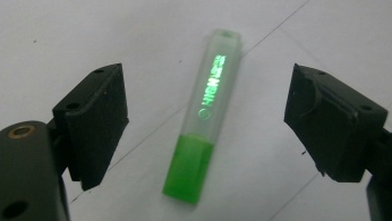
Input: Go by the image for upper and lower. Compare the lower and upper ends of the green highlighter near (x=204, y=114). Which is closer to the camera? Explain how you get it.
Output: Ends: lower (x=179, y=199); upper (x=229, y=30)
Axis, upper to lower (right, down, forward): (-0.29, 0.95, -0.15)
Result: the lower end
